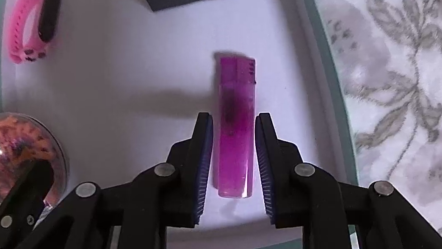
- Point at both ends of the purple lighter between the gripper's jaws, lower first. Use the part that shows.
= 232,197 and 239,55
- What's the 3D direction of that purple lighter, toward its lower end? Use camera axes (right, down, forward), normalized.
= x=-0.05, y=1.00, z=0.06
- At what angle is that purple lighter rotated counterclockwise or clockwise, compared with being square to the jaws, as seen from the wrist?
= 3° clockwise.
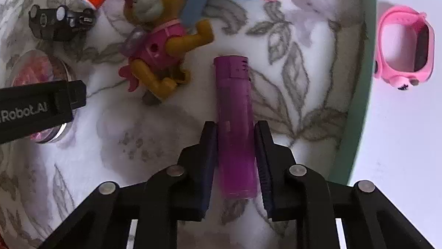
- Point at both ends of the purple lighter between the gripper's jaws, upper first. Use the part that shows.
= 229,55 and 240,198
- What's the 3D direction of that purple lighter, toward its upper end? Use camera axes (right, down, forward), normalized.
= x=-0.06, y=-1.00, z=0.06
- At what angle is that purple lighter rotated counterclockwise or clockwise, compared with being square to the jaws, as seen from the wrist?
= 5° counterclockwise.
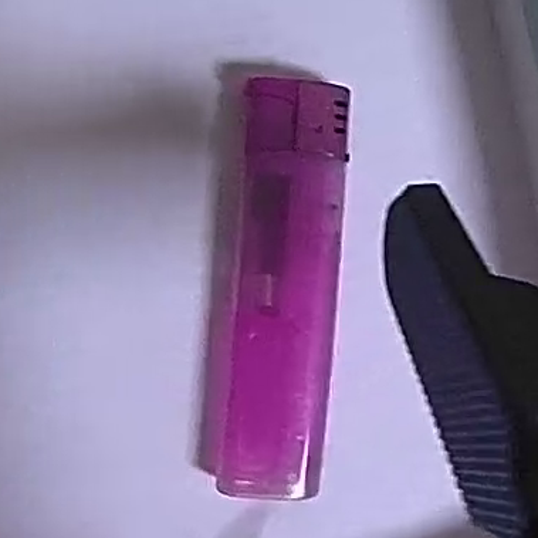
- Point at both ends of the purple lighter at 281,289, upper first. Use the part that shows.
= 309,78 and 247,497
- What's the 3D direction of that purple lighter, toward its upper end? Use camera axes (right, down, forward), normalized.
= x=0.13, y=-0.99, z=-0.04
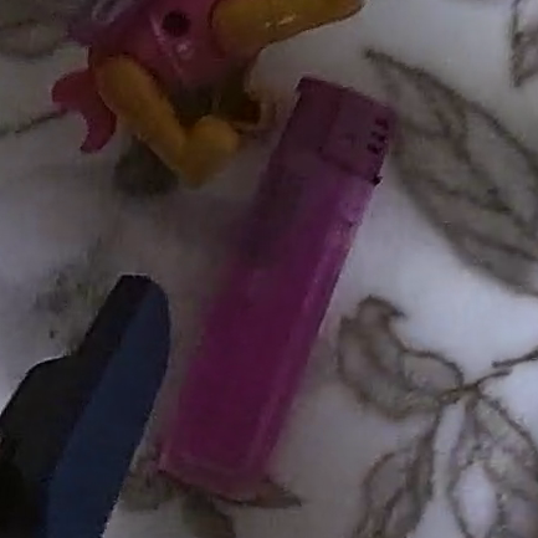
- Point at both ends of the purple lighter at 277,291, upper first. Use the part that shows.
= 353,92 and 202,489
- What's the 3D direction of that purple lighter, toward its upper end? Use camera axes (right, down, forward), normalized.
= x=0.36, y=-0.93, z=-0.04
